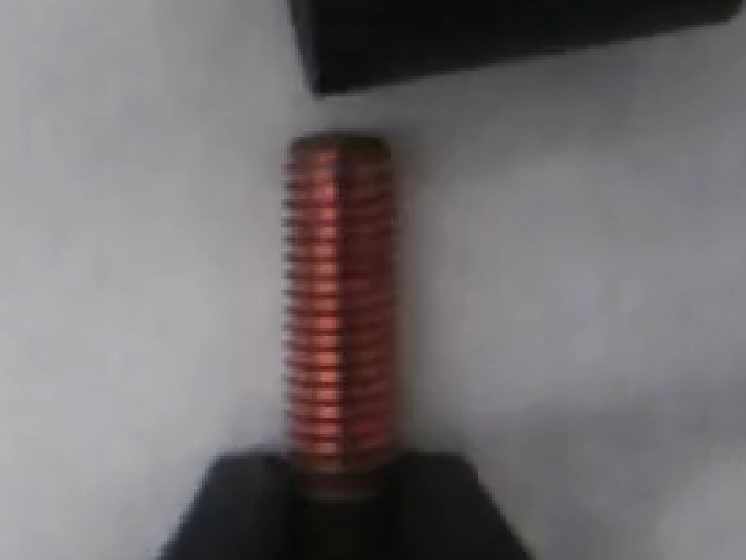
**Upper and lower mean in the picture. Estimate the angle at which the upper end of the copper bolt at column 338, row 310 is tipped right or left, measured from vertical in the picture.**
1 degree left.

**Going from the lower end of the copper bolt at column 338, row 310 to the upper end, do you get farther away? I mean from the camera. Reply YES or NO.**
NO

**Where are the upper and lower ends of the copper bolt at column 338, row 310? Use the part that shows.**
column 335, row 135 and column 342, row 490

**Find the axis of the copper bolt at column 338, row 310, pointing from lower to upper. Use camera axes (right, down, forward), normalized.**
x=-0.02, y=-0.99, z=-0.13

